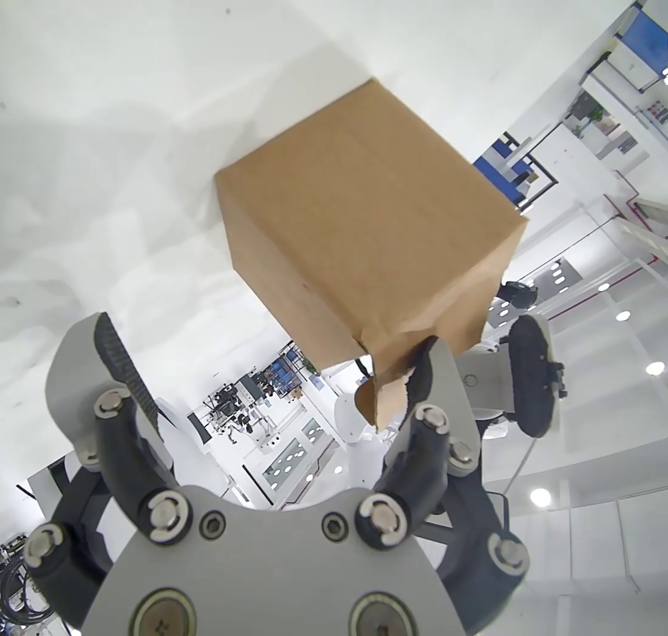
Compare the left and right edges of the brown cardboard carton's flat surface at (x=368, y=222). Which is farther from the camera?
right
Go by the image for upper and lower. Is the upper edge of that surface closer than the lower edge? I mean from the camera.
nope
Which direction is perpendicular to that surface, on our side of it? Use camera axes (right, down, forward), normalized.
(0.21, -0.24, -0.95)
